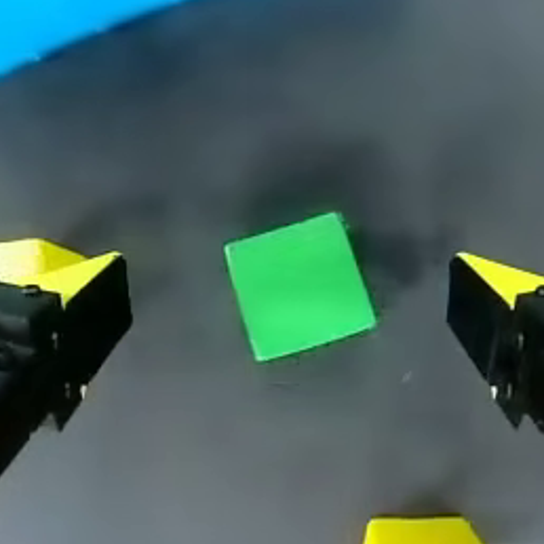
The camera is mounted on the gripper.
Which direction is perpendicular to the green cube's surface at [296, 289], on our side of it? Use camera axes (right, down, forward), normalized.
(-0.14, -0.13, -0.98)
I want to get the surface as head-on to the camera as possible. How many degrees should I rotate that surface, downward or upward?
Turn it 5 degrees downward.
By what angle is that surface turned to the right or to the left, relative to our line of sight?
5 degrees to the left.
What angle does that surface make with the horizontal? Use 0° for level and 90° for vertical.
2 degrees.
